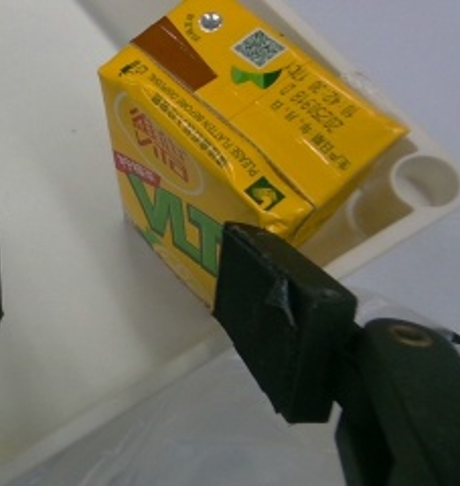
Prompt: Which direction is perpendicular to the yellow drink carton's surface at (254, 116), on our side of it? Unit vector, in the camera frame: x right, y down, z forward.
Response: [0.12, -0.28, -0.95]

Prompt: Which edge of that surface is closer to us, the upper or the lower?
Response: lower

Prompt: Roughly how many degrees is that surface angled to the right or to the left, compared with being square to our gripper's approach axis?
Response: 14° left

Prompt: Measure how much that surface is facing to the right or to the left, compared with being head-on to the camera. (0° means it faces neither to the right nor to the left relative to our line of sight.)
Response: 9° right

